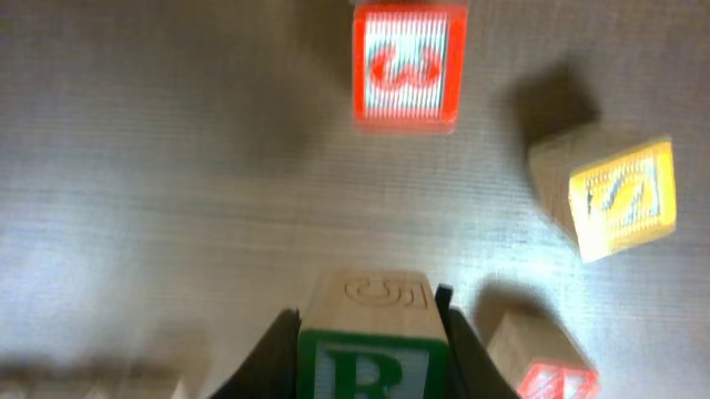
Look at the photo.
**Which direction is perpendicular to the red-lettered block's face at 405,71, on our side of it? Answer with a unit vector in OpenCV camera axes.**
[0.00, 0.43, -0.90]

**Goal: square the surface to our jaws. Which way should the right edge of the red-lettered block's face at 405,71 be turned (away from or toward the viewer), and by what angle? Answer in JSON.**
{"turn": "none", "degrees": 0}

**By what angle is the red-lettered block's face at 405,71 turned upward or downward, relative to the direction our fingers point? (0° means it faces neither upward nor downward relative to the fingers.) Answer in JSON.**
{"direction": "down", "degrees": 1}

